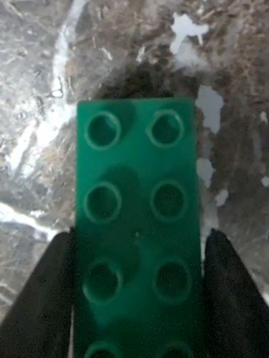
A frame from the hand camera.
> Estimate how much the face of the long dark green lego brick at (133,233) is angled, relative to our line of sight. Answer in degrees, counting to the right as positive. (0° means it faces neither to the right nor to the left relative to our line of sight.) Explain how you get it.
Normal (right, down, forward): x=0.01, y=0.03, z=-1.00
Result: 1
